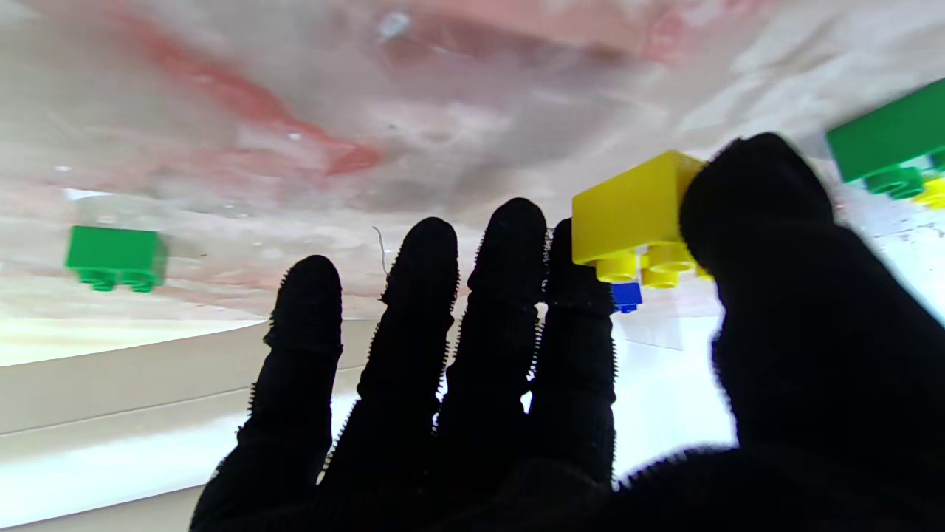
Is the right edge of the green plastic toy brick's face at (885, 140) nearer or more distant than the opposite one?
nearer
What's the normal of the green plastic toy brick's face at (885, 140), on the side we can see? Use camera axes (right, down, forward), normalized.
x=-0.87, y=0.05, z=-0.49
